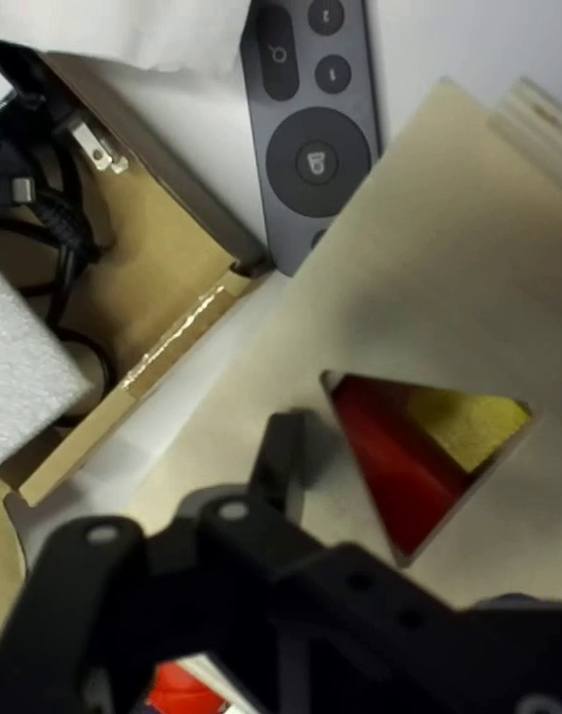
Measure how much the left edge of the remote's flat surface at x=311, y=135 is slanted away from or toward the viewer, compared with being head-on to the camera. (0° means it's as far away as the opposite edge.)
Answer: away by 7°
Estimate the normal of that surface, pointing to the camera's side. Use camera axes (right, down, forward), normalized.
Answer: (-0.17, 0.28, -0.95)
